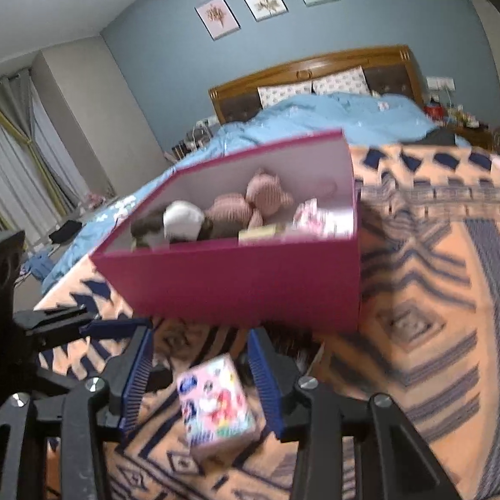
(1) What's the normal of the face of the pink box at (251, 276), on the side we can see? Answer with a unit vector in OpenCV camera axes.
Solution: [-0.29, 0.64, -0.71]
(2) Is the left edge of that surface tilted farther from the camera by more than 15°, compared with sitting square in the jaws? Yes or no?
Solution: yes
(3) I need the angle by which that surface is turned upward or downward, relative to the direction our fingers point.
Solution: down by 34°
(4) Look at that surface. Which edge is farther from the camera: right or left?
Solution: left
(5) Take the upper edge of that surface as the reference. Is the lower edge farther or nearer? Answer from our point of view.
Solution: farther
